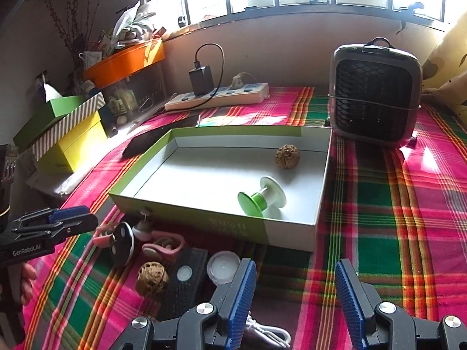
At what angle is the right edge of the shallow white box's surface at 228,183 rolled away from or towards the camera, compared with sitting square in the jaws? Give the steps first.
Normal (right, down, forward): (-0.24, -0.77, -0.59)
Line between the fingertips: (0.97, -0.02, -0.26)
Result: 4° towards
